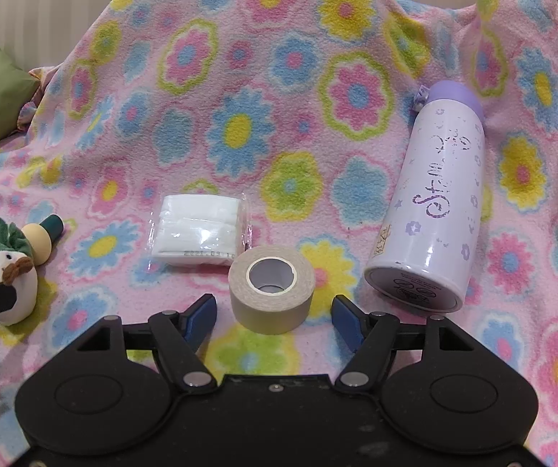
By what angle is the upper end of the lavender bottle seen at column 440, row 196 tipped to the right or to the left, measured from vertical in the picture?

11 degrees to the right

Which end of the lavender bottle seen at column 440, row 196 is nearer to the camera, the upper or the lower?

The lower end

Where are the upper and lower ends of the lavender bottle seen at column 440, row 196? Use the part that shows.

column 452, row 80 and column 407, row 310

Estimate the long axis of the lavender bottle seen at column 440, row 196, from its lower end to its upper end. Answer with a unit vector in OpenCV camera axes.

(0.45, -0.85, 0.28)

